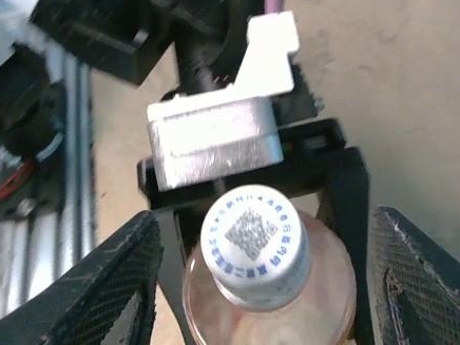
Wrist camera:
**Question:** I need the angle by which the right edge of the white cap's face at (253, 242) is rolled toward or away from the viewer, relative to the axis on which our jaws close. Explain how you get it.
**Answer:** Normal (right, down, forward): [-0.10, -0.35, -0.93]
Line between the fingertips: [1.00, 0.00, -0.09]
Result: 1 deg toward

